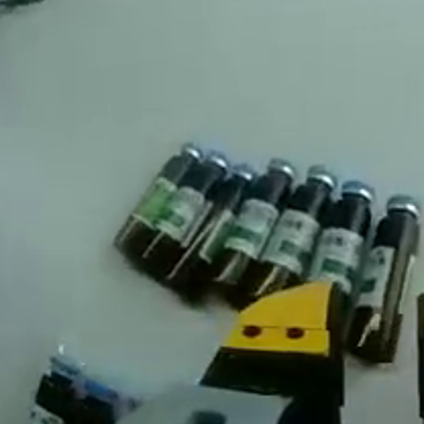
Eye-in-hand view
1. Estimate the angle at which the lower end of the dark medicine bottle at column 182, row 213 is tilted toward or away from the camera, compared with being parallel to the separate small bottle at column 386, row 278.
1° away
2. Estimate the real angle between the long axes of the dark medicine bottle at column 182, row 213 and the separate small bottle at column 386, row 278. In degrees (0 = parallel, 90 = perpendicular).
2°
